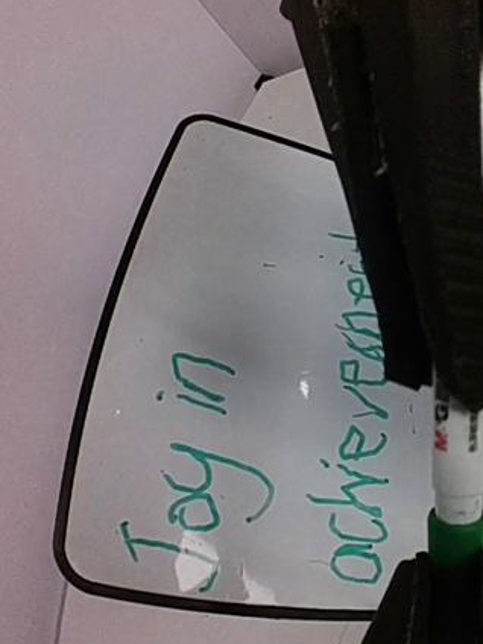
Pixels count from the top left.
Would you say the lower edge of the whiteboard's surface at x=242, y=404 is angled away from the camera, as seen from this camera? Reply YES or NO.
NO
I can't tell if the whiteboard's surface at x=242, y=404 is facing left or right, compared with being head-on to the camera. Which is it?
Right
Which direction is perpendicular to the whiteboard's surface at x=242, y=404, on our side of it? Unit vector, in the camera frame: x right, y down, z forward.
x=0.20, y=-0.43, z=-0.88
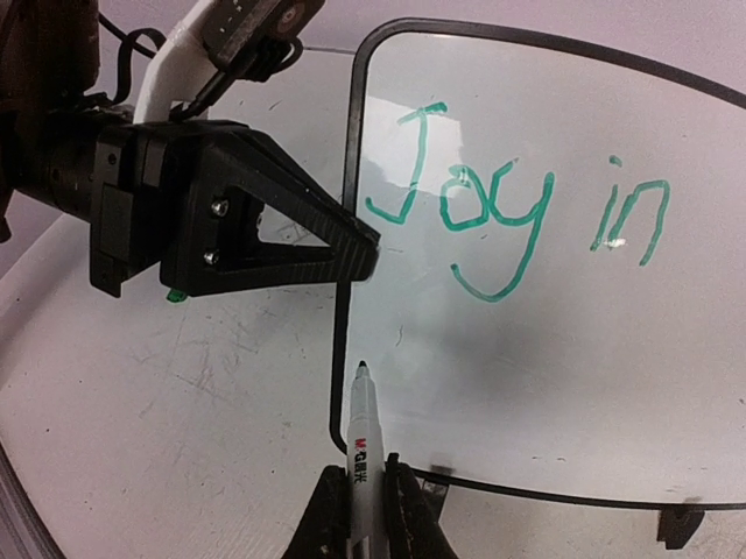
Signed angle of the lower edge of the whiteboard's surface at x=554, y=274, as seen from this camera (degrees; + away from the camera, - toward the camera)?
21
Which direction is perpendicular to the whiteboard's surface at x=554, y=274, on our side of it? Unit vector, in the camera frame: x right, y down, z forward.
x=-0.28, y=0.37, z=-0.88
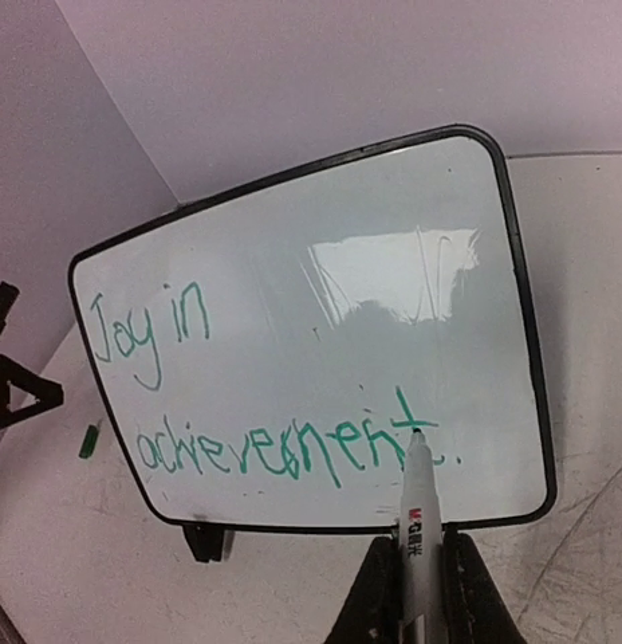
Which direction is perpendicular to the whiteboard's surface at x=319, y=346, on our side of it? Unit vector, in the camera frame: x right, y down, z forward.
x=-0.39, y=0.28, z=-0.88
